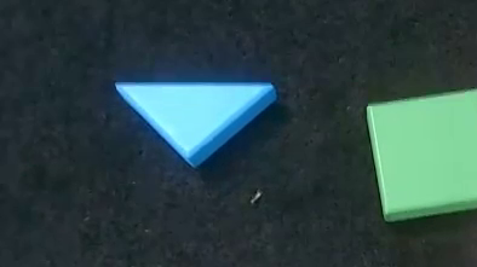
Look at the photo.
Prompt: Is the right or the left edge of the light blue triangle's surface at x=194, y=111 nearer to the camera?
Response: right

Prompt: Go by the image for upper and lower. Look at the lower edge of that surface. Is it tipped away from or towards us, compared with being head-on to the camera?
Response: towards

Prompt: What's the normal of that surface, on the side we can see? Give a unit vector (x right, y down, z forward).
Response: [-0.21, -0.47, -0.86]

